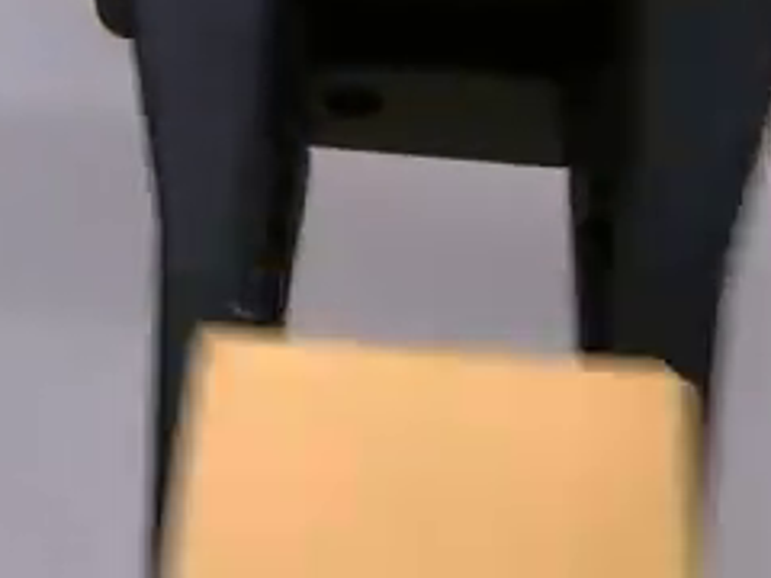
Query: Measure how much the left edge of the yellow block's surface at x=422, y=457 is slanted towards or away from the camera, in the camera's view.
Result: Towards by 2°.
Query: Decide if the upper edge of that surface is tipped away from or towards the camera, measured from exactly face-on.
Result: Away.
